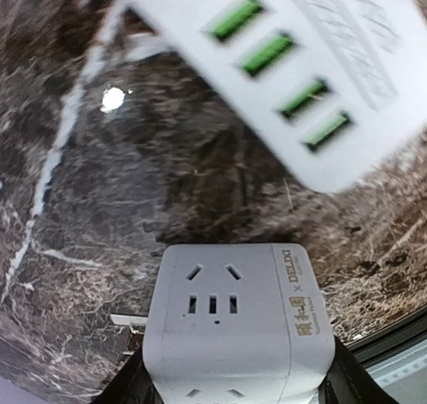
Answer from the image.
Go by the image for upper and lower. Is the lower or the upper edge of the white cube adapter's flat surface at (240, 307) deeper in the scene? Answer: The upper edge.
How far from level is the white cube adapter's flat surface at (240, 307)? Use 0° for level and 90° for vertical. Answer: 88 degrees.
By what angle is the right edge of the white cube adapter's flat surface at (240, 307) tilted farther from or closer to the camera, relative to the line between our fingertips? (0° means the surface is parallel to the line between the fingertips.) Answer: Farther from the camera by 3 degrees.
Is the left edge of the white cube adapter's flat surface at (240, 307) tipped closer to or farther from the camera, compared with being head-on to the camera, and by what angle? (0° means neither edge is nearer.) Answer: Closer to the camera by 4 degrees.
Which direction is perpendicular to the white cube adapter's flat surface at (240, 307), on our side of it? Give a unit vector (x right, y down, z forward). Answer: x=0.00, y=-0.86, z=-0.51
